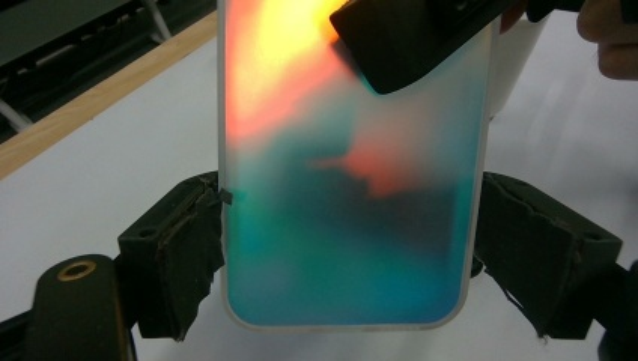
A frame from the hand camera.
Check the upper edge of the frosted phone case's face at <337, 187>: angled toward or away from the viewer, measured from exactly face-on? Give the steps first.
Normal (right, down, forward): [0.00, 0.20, -0.98]
Result: toward

